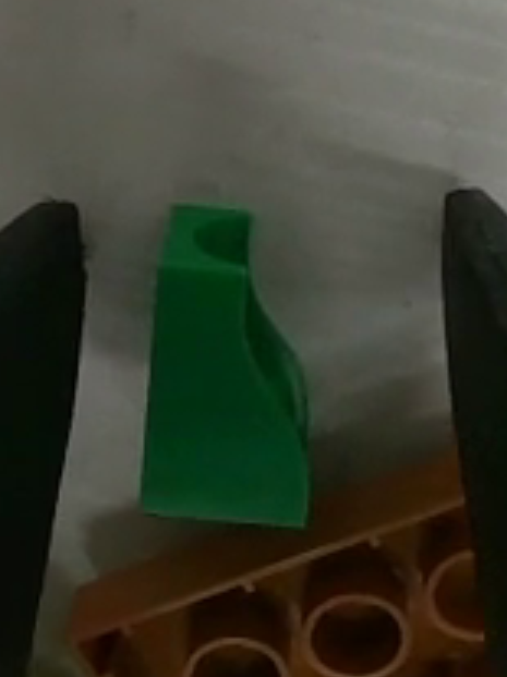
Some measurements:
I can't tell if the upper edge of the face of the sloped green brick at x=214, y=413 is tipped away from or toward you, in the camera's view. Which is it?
Toward.
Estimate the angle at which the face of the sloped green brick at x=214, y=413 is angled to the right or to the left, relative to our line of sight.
2 deg left.
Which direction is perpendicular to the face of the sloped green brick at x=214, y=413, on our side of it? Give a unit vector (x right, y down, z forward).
[0.00, 0.48, -0.88]
